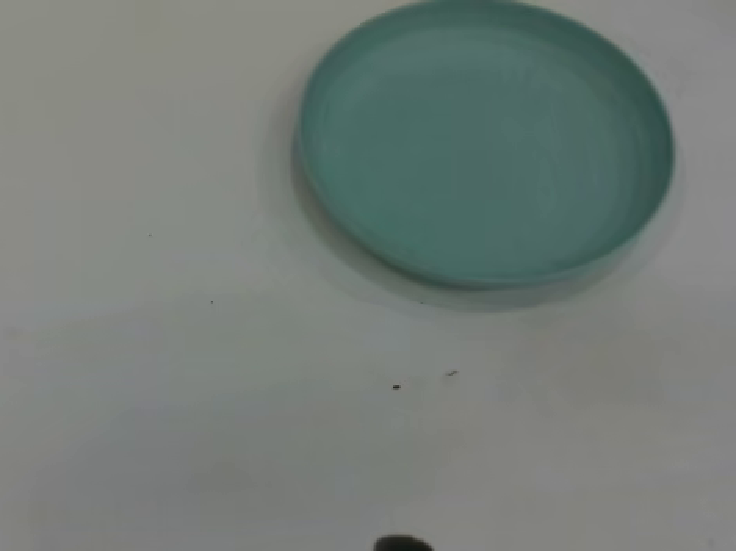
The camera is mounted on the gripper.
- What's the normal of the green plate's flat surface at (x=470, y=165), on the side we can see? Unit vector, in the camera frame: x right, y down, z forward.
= x=0.09, y=-0.52, z=-0.85
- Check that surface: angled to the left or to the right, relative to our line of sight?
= Right.
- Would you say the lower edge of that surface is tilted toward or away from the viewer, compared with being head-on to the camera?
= Toward.
